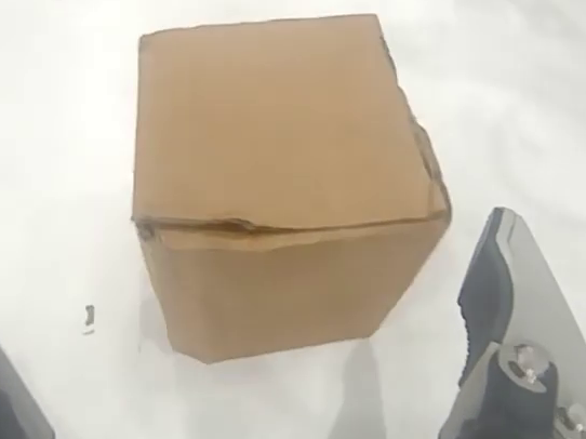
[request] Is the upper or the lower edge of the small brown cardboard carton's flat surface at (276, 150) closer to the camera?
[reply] The lower edge
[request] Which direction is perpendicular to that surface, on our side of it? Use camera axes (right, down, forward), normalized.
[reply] (0.10, -0.51, -0.85)
